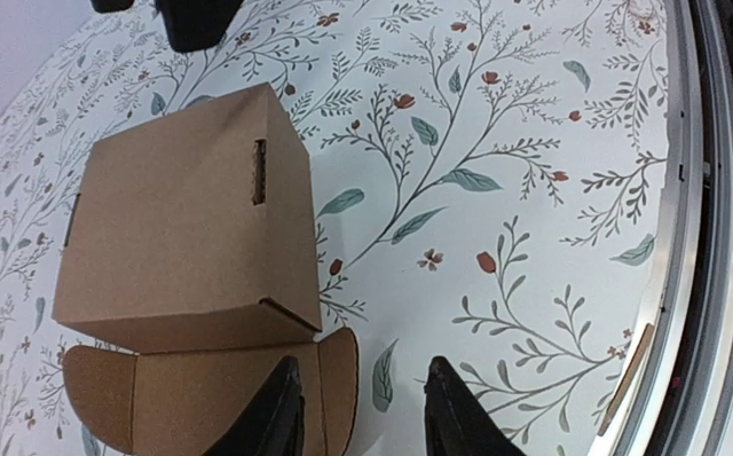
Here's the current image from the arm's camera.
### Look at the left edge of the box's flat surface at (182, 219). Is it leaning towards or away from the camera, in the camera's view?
Away

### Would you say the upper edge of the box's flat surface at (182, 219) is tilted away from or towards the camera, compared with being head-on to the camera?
Away

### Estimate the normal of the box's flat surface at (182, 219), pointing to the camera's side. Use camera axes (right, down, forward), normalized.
x=-0.19, y=-0.42, z=-0.89

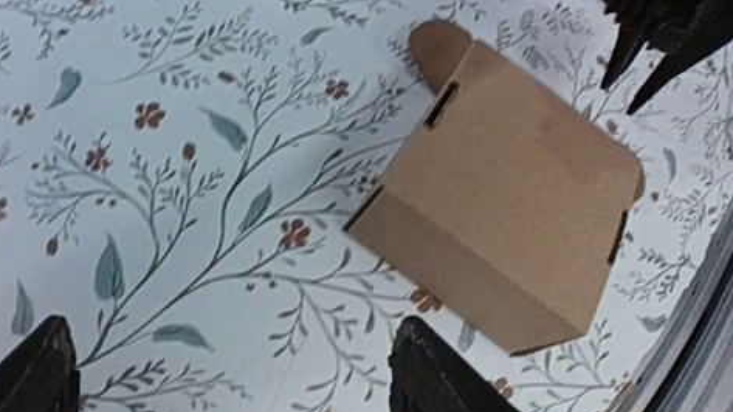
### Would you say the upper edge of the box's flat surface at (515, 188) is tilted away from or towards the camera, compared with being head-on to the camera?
Away

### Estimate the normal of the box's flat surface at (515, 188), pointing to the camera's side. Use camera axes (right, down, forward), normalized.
x=0.28, y=-0.34, z=-0.90

